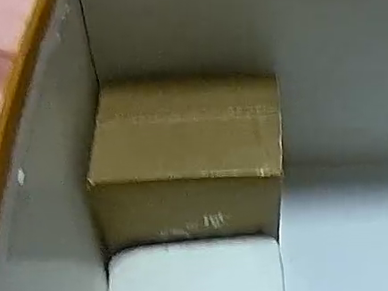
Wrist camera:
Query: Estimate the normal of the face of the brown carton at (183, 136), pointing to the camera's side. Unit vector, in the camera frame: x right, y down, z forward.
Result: [-0.06, -0.61, -0.79]
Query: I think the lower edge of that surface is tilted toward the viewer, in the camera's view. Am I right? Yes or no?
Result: Yes
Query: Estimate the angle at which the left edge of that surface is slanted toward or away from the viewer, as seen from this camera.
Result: 5 degrees away from the viewer
